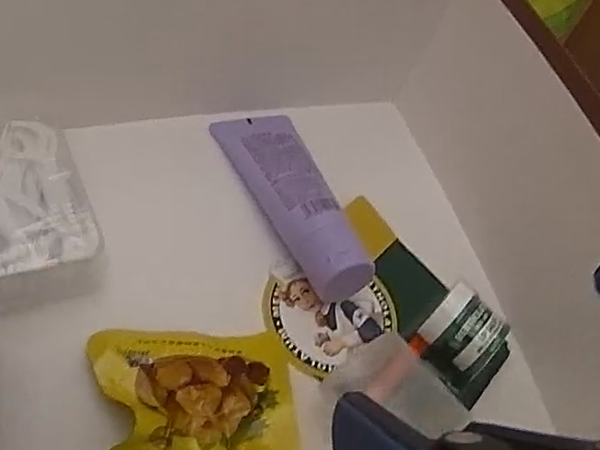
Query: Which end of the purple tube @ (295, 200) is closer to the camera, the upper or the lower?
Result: the lower end
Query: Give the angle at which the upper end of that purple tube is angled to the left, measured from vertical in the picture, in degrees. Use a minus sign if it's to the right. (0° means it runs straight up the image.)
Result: 32
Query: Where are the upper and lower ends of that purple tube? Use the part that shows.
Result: (236, 106) and (352, 294)
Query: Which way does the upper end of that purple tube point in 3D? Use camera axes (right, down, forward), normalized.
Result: (-0.42, -0.70, 0.57)
